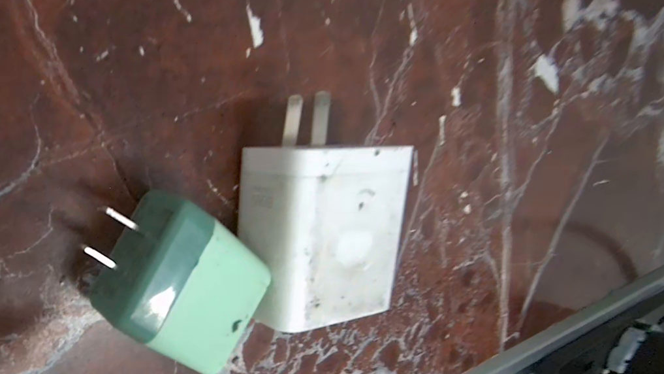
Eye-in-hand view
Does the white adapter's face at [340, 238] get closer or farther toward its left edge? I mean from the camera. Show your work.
Normal (right, down, forward): [0.73, 0.12, -0.67]
Result: closer

